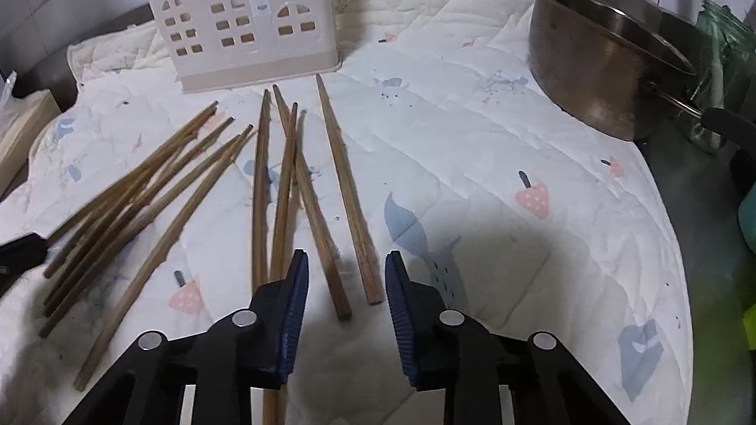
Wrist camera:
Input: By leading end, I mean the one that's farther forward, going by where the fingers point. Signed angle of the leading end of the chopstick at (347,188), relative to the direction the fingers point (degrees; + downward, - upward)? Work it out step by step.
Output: Ends: upper (318,73); lower (376,304)
Axis, lower to upper (right, down, forward): (-0.24, -0.77, 0.59)
Fingers: (-0.10, -0.35, 0.93)
Result: -31
